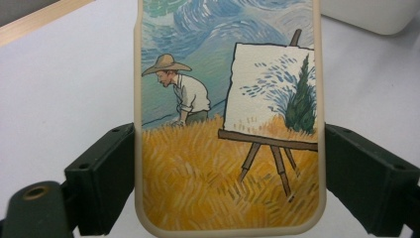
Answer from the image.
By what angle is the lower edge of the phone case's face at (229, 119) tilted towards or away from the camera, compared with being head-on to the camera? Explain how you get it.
Normal (right, down, forward): [0.01, -0.04, -1.00]
Result: Towards the camera by 2°.

